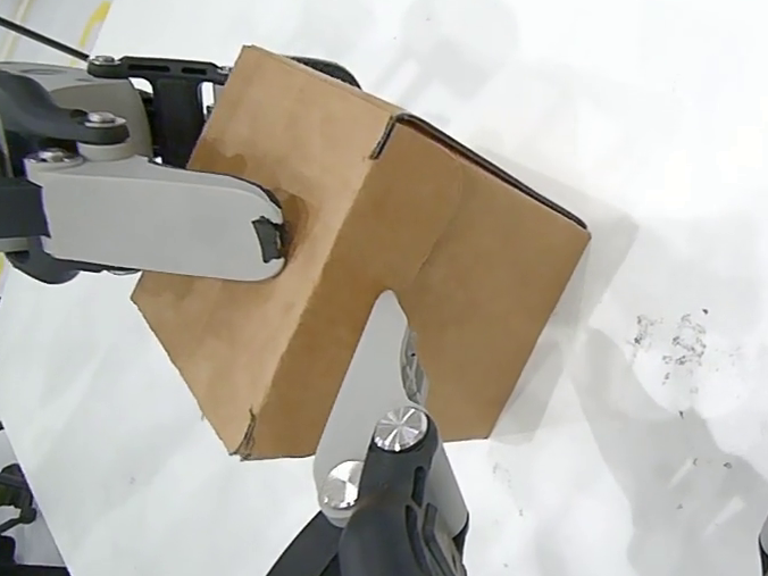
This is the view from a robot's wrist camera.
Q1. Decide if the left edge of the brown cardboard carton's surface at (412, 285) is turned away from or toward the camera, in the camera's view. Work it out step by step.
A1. Normal (right, down, forward): (0.49, 0.40, -0.77)
Result: Toward

